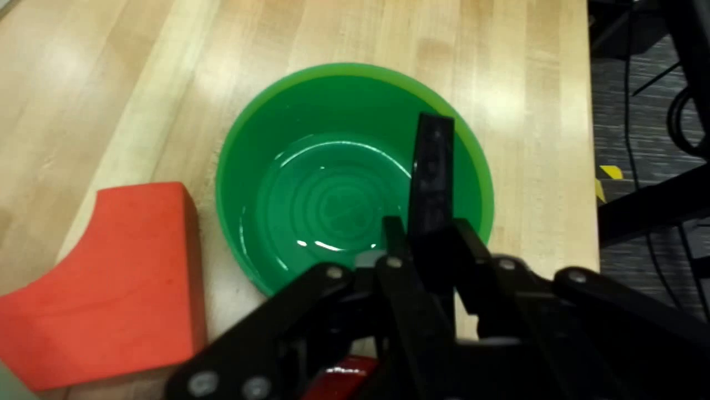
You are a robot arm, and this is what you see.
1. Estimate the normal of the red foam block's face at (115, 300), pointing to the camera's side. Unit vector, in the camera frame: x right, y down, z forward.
[0.16, -0.31, -0.94]
